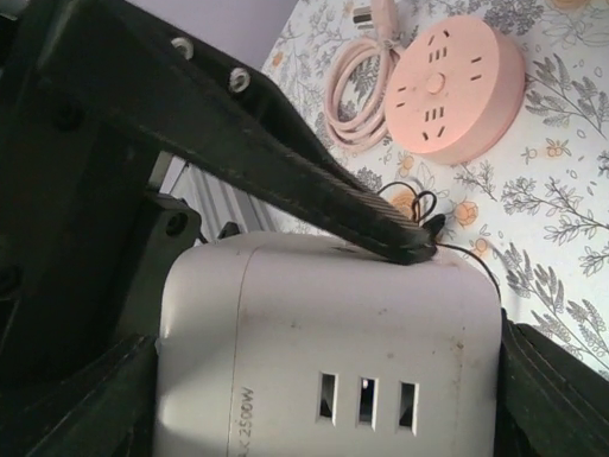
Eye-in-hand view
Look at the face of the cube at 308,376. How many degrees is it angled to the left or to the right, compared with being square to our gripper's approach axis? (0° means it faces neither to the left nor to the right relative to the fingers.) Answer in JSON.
{"direction": "left", "degrees": 5}
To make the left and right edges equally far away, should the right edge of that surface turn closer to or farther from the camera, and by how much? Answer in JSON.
{"turn": "farther", "degrees": 8}
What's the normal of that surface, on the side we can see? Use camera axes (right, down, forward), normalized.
[-0.14, -0.03, -0.99]
